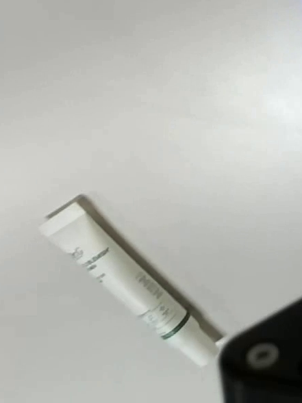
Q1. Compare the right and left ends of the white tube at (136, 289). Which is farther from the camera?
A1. the right end

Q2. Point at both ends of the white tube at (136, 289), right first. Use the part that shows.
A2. (212, 359) and (54, 214)

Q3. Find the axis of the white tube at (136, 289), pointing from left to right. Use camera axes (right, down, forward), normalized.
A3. [0.65, 0.75, 0.14]

